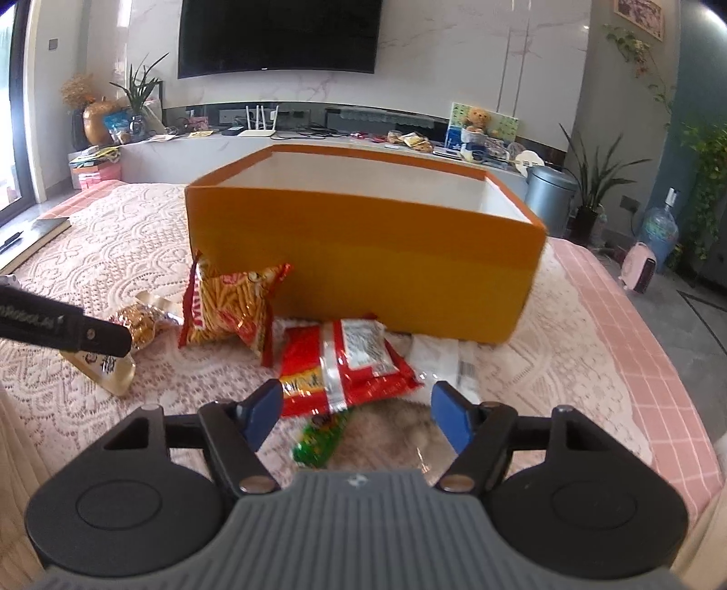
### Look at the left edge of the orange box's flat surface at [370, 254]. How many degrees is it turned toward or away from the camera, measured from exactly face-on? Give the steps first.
Normal (right, down, forward): (-0.11, 0.55, -0.83)
Result: away by 6°

